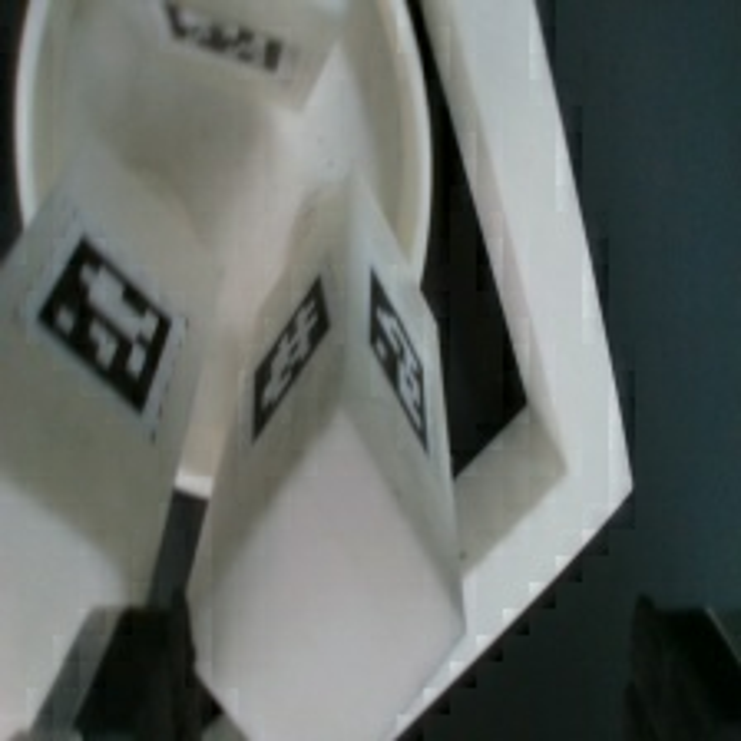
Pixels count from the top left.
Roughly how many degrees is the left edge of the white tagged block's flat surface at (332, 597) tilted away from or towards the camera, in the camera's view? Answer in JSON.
{"direction": "towards", "degrees": 8}
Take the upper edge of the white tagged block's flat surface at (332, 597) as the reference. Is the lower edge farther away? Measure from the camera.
Yes
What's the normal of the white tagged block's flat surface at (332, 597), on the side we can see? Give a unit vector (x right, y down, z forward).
(0.17, 0.37, -0.91)
